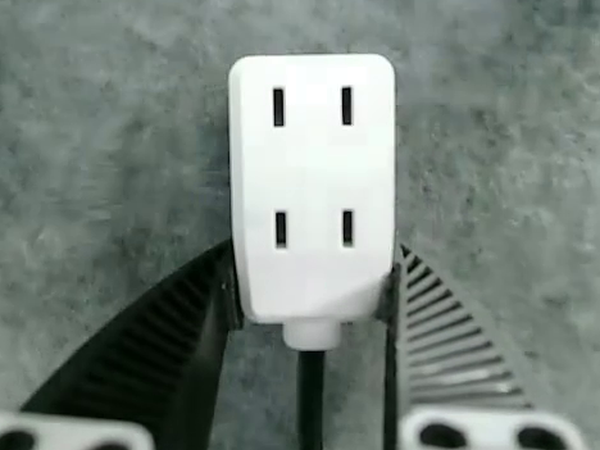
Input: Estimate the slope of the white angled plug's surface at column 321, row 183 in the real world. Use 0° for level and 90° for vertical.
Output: 9°.
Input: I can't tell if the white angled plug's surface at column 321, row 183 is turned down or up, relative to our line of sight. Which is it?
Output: Down.
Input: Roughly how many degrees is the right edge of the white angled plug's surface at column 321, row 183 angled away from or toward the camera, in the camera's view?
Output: Toward by 1°.
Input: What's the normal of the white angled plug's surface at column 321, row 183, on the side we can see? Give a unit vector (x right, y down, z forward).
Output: (-0.06, 0.30, -0.95)
